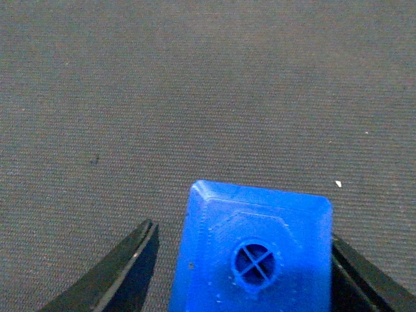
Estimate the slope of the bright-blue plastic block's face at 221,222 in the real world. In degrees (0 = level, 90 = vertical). 3 degrees
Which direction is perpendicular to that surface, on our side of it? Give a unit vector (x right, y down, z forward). (-0.06, -0.36, -0.93)
